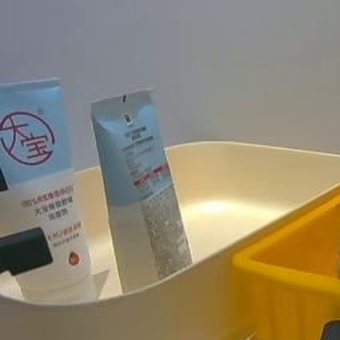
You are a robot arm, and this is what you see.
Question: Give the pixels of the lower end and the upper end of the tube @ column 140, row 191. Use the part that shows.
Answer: column 161, row 286 and column 118, row 92

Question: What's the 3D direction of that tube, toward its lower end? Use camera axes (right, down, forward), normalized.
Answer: [0.16, 0.99, 0.05]

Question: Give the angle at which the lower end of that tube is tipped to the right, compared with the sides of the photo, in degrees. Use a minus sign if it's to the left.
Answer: 12

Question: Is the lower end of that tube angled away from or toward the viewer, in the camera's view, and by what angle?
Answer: 5° away

